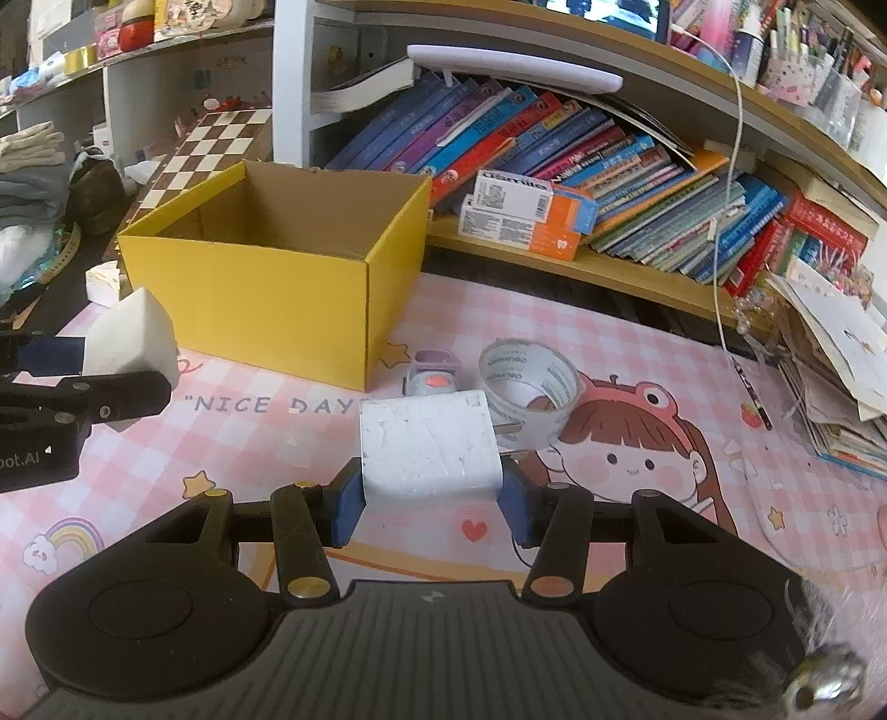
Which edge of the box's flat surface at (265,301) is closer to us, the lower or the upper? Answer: The upper edge.
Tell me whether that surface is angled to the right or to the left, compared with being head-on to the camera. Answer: To the left.
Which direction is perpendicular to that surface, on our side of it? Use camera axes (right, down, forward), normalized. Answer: (-0.16, 0.64, -0.75)
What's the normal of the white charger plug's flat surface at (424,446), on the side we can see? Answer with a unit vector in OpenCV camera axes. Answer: (0.03, -0.62, -0.79)
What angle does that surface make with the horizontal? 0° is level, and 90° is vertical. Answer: 12°.
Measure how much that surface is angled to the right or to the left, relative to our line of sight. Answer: 0°.
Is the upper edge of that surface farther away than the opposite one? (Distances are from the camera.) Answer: Yes.
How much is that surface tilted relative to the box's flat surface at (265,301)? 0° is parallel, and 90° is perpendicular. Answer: 79°.
